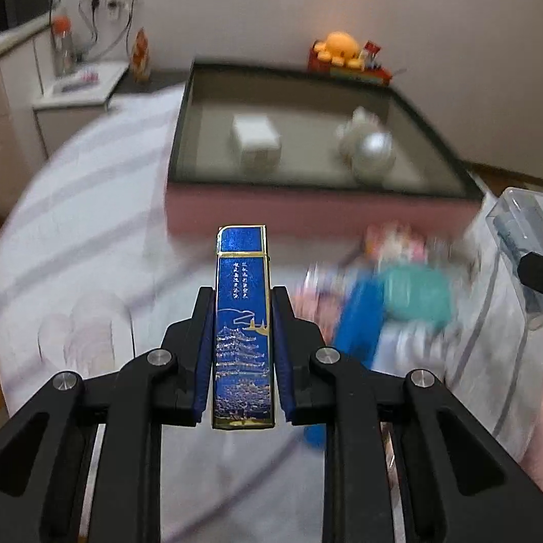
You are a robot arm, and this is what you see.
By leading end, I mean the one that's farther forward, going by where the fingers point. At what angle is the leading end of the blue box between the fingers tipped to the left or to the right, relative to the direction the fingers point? 0 deg
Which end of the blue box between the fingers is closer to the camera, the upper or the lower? Lower
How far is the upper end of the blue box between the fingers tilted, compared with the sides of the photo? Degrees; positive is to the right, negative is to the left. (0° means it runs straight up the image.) 0
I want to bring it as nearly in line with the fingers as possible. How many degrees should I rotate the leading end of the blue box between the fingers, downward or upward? Turn it down by 29 deg
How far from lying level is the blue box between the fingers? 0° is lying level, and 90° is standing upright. 2 deg
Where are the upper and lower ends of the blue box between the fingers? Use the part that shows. column 242, row 226 and column 243, row 429
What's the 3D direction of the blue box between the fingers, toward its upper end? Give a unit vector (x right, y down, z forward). [-0.07, -0.81, 0.58]
